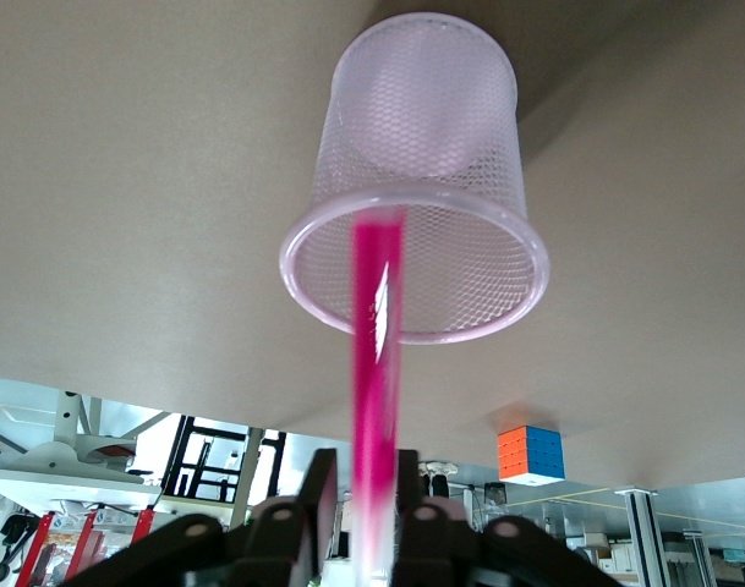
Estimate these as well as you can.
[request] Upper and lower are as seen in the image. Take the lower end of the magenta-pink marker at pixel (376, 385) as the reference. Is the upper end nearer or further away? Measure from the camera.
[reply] Nearer
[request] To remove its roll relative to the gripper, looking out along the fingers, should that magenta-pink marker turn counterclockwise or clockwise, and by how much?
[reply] Turn it 3° counterclockwise
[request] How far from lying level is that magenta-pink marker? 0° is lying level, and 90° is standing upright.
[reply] 46°
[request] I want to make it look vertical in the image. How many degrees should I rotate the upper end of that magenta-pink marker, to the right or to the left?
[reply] Turn it 2° to the left
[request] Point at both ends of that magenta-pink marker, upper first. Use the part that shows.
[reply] (381, 208) and (371, 586)
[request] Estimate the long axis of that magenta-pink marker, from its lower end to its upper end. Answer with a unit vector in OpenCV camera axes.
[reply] [0.02, -0.97, -0.22]
